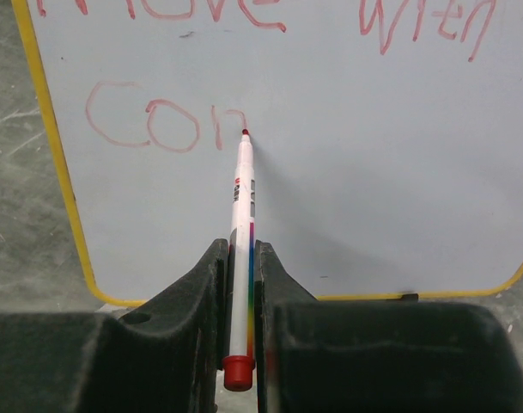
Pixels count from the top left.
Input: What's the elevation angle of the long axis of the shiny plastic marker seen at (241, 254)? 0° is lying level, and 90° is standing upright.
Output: 35°
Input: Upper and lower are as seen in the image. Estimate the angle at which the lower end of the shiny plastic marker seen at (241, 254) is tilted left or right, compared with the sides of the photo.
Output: left by 2°
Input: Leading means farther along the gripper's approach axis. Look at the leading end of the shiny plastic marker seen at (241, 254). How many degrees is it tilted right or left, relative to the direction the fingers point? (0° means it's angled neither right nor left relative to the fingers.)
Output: left by 1°
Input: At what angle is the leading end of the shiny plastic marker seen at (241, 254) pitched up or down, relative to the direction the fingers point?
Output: down by 11°
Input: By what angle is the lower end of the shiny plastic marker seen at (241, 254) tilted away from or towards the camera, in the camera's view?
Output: towards by 49°
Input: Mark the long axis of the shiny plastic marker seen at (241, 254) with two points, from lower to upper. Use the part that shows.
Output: (237, 391) and (245, 129)
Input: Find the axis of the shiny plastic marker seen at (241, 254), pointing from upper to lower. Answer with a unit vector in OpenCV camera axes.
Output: x=0.02, y=0.64, z=-0.77
